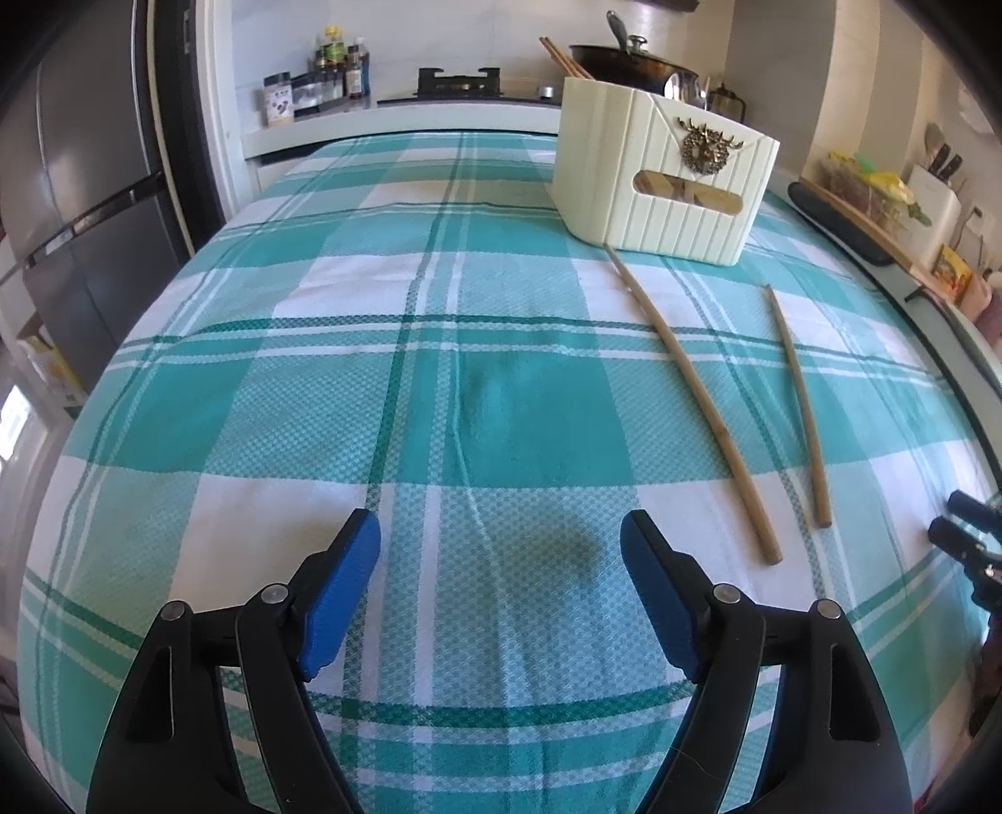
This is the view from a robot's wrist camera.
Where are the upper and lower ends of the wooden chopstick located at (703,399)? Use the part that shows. (605,246) and (776,563)
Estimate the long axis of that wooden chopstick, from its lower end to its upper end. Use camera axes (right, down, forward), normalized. (-0.14, -0.77, 0.62)
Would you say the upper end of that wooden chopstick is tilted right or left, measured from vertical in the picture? left
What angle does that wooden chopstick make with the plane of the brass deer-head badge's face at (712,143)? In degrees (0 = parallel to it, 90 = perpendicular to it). 85°
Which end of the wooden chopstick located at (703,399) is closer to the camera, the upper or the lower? lower
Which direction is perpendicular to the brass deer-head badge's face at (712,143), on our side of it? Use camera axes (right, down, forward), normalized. (0.05, 0.77, -0.63)
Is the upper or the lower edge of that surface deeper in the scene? lower
